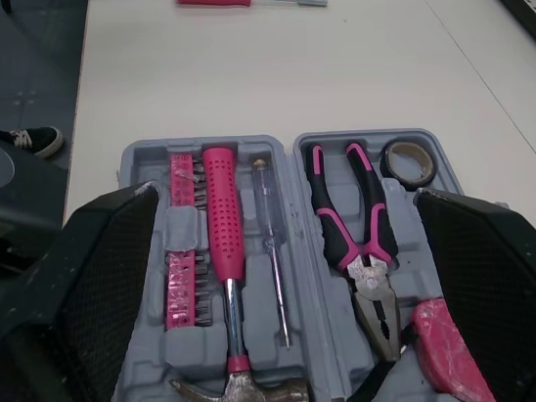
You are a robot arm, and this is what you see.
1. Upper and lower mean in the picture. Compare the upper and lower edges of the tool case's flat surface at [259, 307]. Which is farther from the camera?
the upper edge
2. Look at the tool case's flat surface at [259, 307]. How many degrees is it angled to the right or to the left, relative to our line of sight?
2° to the right
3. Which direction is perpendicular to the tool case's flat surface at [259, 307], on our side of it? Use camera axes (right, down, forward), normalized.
[0.05, -0.46, -0.89]
